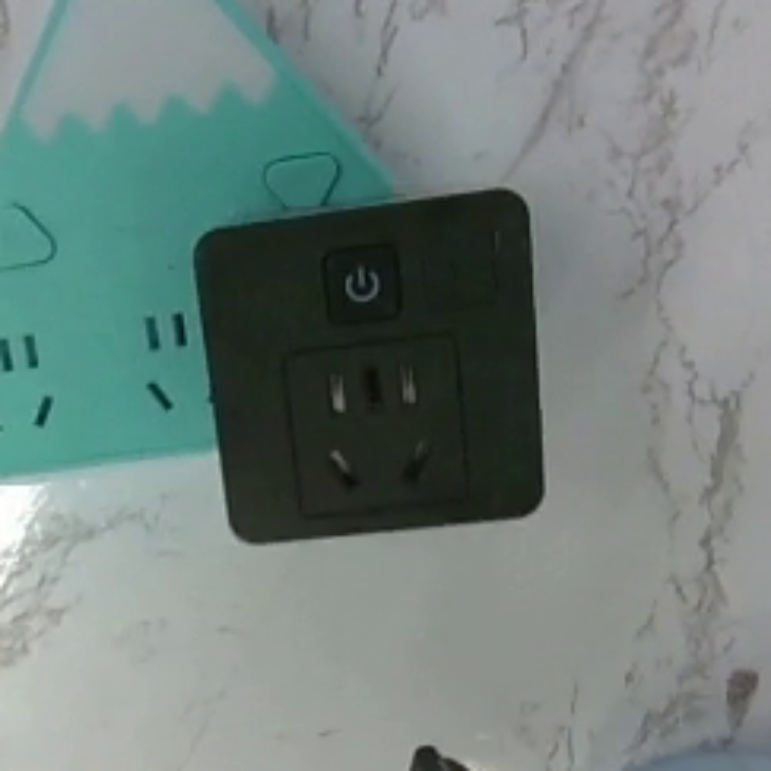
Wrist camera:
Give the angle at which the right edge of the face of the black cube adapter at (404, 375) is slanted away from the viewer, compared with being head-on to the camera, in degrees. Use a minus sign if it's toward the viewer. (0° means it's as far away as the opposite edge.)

3

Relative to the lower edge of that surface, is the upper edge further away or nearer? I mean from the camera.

Nearer

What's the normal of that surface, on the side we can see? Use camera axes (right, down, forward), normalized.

(0.03, 0.15, -0.99)

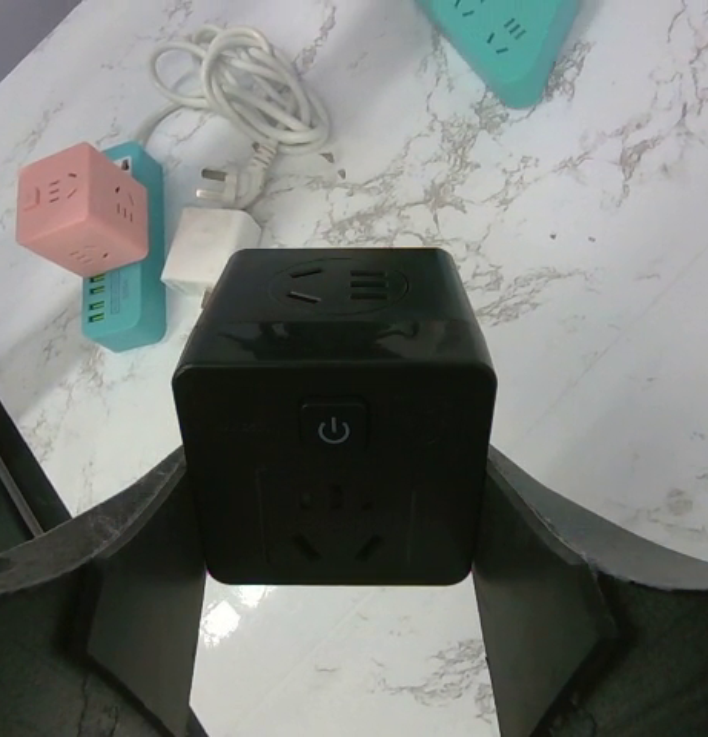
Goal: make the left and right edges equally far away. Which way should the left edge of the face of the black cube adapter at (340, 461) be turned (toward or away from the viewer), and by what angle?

Turn it 1° toward the viewer

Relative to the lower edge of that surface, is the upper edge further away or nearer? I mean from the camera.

Nearer

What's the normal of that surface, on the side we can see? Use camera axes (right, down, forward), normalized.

(0.01, 0.50, -0.87)

